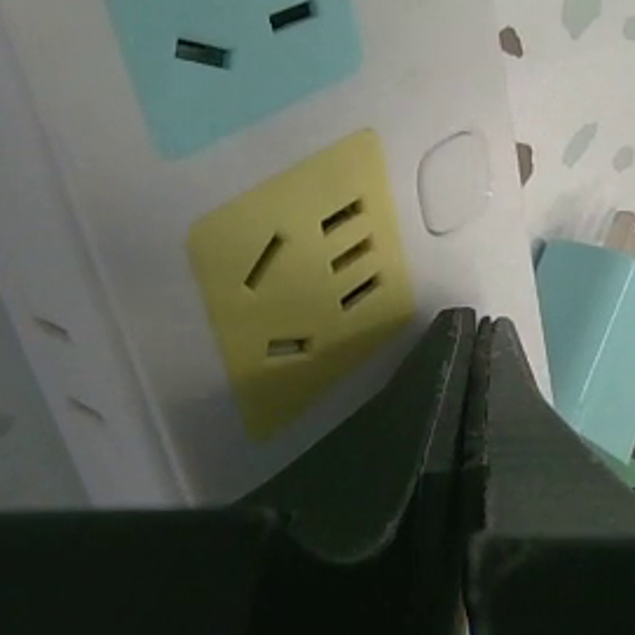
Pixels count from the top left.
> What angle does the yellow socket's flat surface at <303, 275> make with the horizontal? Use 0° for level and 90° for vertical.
1 degree.
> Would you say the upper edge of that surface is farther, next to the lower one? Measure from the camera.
Nope.
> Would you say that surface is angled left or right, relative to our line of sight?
Right.
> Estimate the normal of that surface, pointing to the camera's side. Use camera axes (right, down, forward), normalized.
[0.67, 0.25, -0.70]
